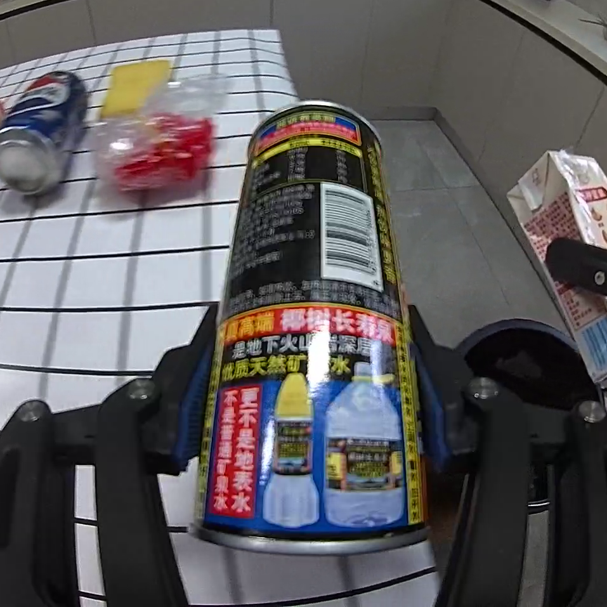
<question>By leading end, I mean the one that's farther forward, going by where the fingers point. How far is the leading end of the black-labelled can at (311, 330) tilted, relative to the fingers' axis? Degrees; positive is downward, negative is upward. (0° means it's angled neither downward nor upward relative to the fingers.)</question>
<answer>-36</answer>
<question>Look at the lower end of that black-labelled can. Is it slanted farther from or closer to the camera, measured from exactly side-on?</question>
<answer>closer</answer>
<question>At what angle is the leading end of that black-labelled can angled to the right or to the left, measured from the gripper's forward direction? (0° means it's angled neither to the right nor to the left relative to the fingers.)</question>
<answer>0°</answer>
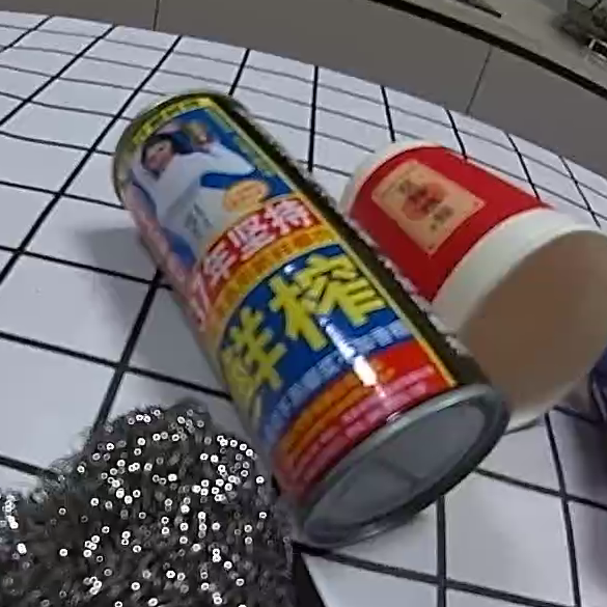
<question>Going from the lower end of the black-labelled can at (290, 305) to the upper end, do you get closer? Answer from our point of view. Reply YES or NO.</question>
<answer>NO</answer>
